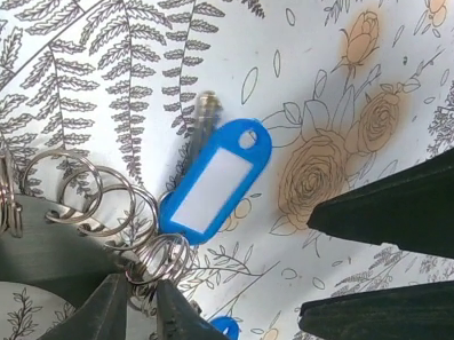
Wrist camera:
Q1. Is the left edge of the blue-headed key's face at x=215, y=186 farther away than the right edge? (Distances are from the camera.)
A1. nope

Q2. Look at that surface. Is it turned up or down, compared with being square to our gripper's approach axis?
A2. up

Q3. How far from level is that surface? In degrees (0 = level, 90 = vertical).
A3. 3 deg

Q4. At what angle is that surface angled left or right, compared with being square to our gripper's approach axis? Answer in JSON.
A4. {"direction": "right", "degrees": 29}

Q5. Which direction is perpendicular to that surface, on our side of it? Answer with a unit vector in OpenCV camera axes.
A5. [0.59, 0.31, -0.75]

